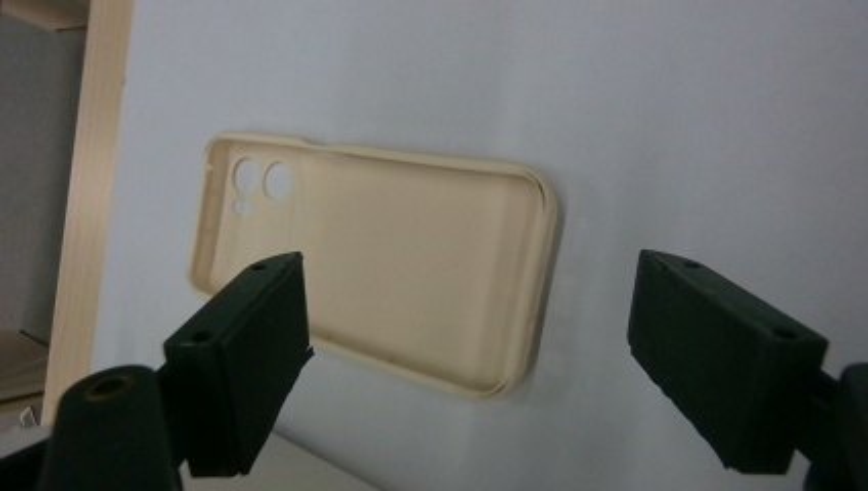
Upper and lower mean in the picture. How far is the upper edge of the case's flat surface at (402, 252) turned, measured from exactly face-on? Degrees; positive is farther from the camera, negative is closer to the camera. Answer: 1
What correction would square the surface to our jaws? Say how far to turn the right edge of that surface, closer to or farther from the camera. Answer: turn it farther from the camera by 26°
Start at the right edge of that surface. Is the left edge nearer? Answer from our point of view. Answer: no
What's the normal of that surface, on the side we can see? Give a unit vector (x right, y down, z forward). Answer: x=-0.44, y=-0.04, z=-0.90
